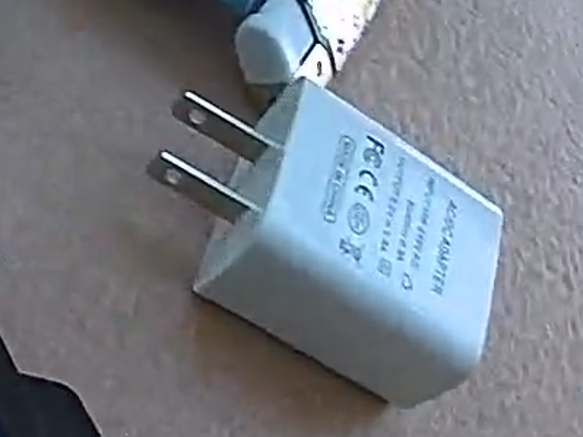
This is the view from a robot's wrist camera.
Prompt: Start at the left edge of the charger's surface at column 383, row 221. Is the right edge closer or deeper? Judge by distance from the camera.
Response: deeper

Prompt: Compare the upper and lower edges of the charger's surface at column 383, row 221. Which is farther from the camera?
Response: upper

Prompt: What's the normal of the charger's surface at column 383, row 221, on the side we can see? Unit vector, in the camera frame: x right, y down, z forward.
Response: x=0.51, y=-0.39, z=-0.76

